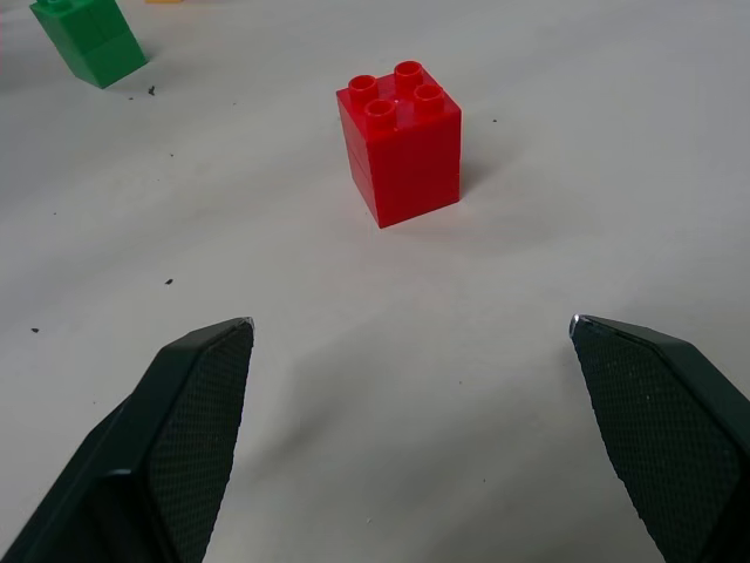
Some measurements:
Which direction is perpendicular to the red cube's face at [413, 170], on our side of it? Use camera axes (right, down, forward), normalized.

(0.32, 0.65, -0.69)

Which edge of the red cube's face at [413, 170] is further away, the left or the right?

The right edge.

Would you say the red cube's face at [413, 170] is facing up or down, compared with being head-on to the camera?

Down.

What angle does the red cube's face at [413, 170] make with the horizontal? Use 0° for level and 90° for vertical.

85°.

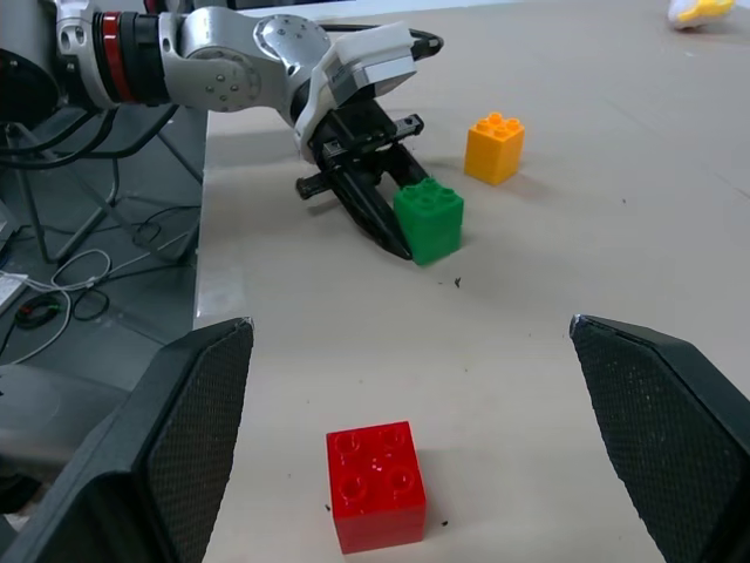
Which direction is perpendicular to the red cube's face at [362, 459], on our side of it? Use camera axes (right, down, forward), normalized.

(-0.04, -0.64, -0.77)

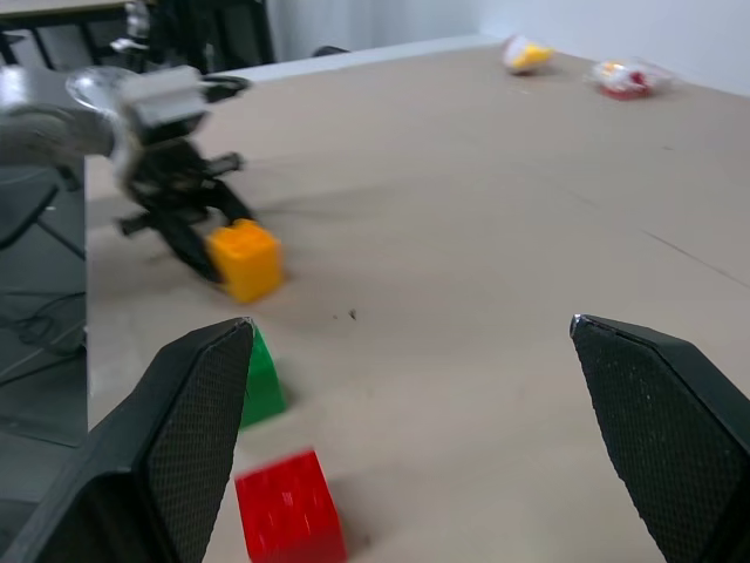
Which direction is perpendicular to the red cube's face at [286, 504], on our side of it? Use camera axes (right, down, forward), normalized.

(-0.04, -0.74, -0.67)

